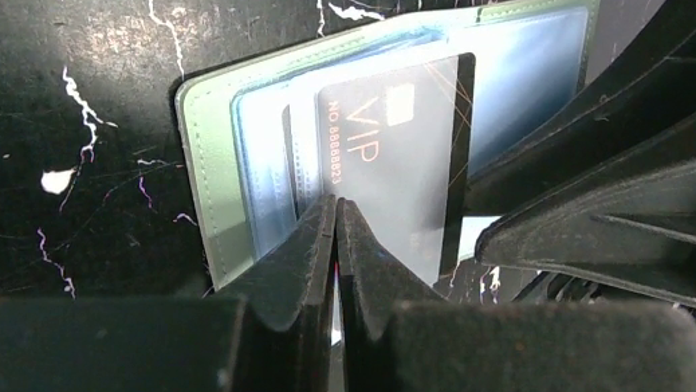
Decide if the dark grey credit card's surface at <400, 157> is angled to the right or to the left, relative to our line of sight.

Right

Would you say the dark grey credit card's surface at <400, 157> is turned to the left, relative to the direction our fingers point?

Nope

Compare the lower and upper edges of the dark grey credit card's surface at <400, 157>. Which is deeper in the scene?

Lower

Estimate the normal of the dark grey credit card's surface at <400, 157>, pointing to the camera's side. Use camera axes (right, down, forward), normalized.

[0.53, 0.42, -0.73]

